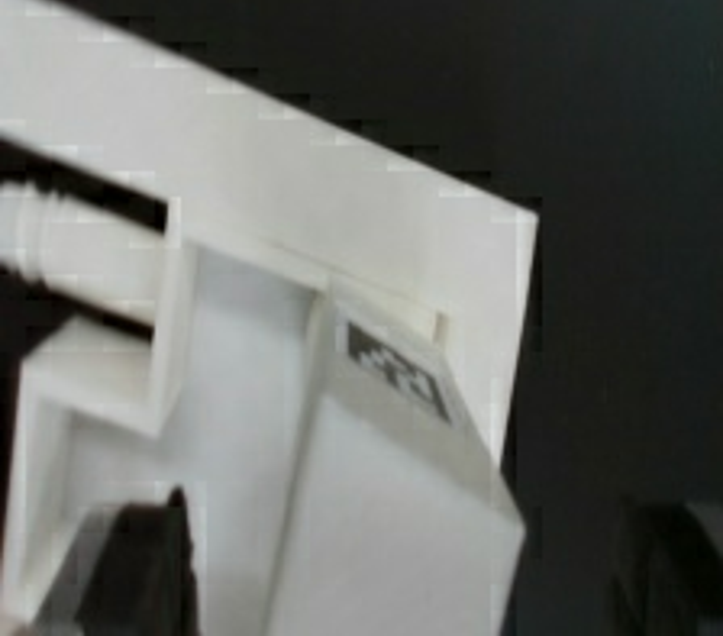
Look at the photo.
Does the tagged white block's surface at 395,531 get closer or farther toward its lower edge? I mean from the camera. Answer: farther
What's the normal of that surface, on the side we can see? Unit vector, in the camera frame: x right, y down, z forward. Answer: [0.06, 0.23, -0.97]
